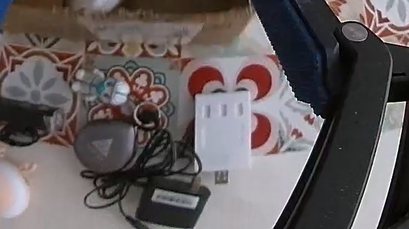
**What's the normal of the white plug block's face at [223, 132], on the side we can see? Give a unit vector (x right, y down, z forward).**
x=0.03, y=0.07, z=-1.00

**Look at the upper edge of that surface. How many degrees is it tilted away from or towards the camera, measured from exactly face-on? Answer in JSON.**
{"direction": "towards", "degrees": 7}

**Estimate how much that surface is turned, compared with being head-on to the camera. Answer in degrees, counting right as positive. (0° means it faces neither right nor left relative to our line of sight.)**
5

